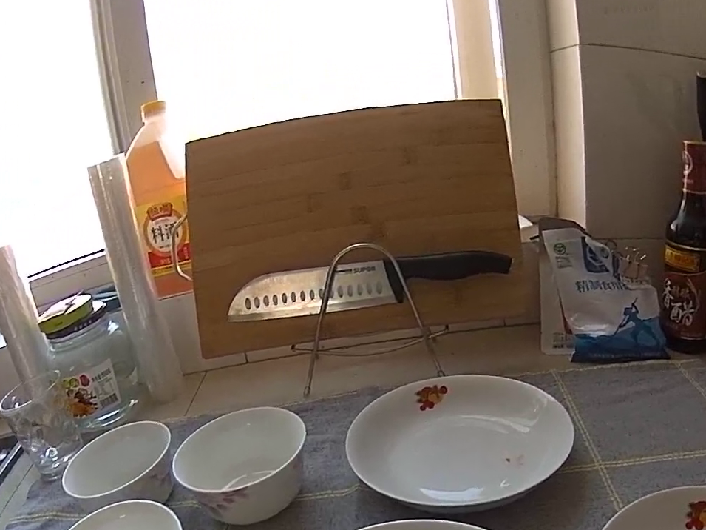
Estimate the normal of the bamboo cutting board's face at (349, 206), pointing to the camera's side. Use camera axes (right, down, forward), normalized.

[-0.08, -0.13, -0.99]

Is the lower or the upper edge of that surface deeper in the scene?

upper

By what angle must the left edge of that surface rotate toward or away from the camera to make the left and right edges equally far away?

turn it toward the camera by 5°

